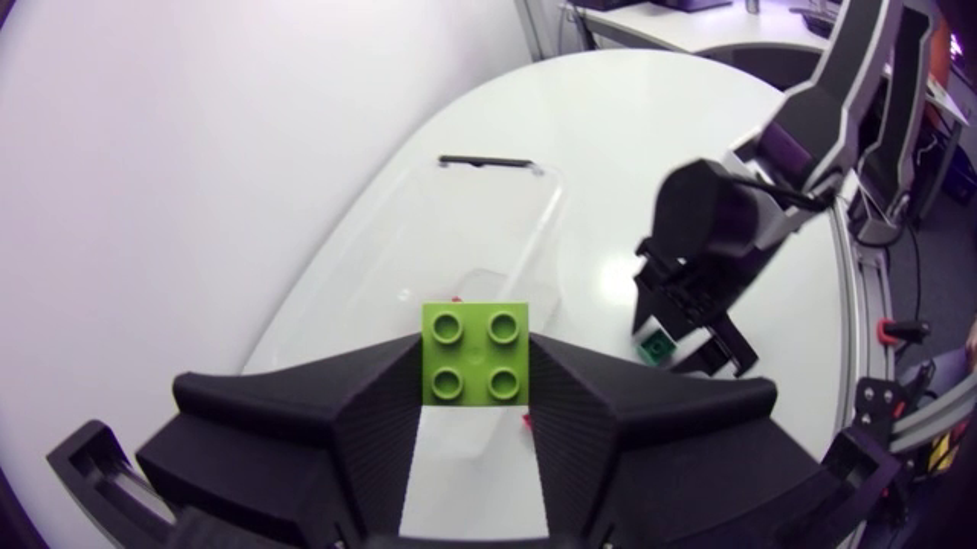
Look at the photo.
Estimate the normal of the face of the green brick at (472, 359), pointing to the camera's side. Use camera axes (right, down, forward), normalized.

(0.03, -0.26, -0.97)

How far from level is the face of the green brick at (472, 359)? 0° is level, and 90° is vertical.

27 deg.

